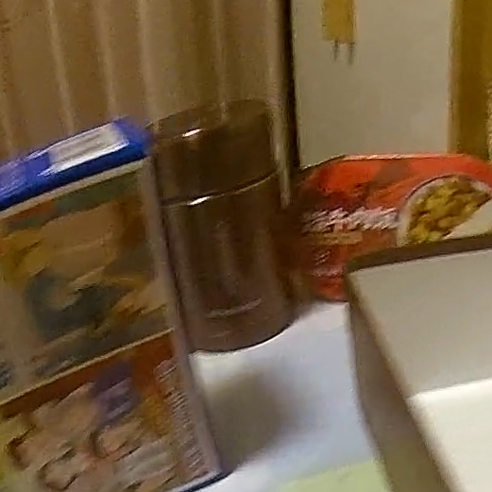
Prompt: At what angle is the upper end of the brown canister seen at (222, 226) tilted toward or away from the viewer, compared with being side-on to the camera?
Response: 14° toward the viewer

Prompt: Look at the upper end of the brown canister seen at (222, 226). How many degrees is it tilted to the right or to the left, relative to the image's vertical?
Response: 10° to the left

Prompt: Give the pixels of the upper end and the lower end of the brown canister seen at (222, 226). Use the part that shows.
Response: (205, 106) and (246, 346)

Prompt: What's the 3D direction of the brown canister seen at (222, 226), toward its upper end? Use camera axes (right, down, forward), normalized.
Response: (-0.19, -0.94, -0.28)

